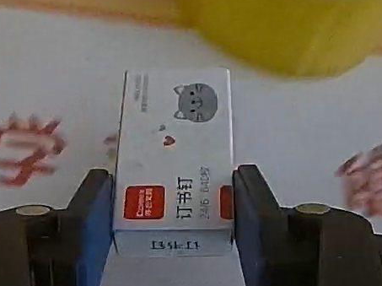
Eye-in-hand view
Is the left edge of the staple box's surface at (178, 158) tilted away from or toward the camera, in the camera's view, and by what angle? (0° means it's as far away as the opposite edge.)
away by 2 deg
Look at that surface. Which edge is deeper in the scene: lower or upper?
upper
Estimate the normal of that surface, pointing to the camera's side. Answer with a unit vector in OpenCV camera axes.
x=-0.01, y=-0.59, z=-0.80
